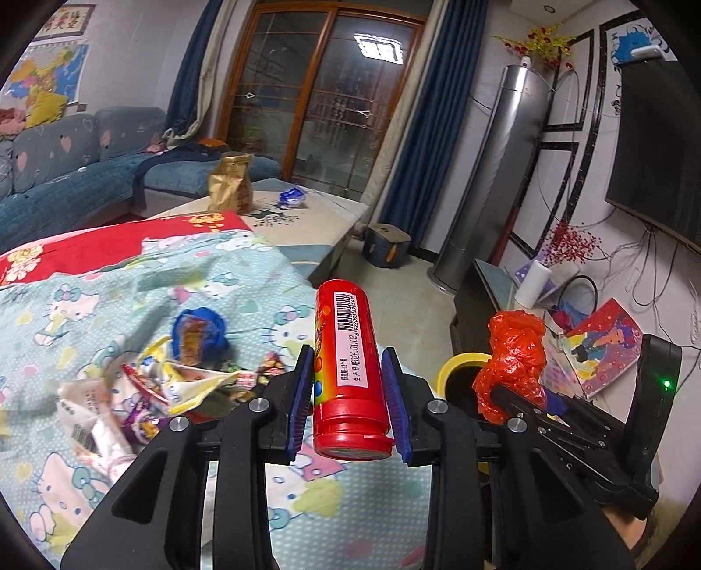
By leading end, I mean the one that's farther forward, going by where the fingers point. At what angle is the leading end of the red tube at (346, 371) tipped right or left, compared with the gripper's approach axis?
3 degrees left
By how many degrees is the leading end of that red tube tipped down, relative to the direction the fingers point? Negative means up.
-23
